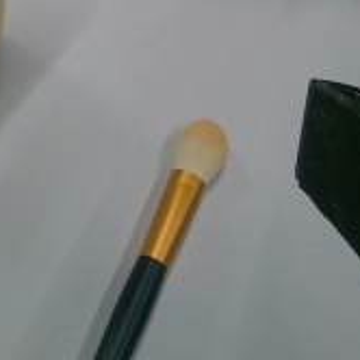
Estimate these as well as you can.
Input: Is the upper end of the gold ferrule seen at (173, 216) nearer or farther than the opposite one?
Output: Farther
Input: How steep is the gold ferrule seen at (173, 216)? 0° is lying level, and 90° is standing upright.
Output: 1°
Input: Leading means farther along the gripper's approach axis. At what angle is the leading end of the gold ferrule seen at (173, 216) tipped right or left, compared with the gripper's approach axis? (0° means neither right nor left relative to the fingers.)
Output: Right by 28°
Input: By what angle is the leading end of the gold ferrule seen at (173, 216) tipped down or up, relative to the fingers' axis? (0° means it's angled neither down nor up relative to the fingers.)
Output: Up by 29°
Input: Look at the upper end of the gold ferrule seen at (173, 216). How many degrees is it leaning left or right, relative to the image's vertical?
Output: Right by 22°
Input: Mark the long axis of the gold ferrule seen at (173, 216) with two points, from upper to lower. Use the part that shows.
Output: (190, 173) and (155, 261)
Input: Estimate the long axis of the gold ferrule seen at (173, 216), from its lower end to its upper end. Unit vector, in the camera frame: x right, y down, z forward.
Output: [0.32, -0.75, 0.58]
